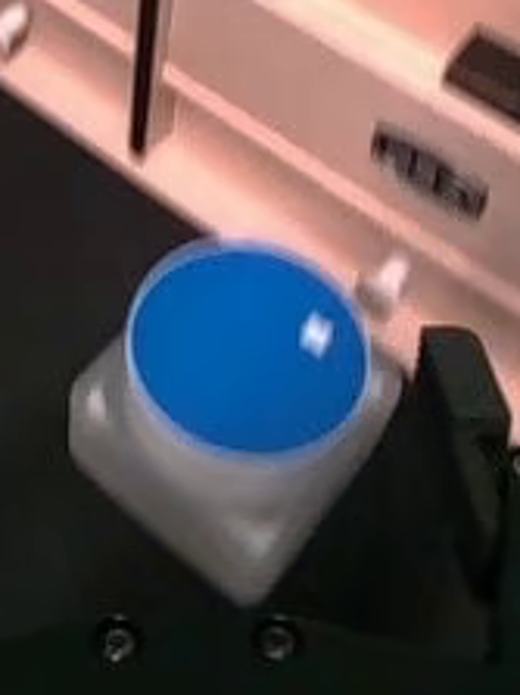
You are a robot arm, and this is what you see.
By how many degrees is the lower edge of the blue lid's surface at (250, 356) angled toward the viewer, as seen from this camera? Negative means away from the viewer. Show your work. Normal (right, down, forward): x=0.10, y=-0.49, z=-0.87
Result: 29
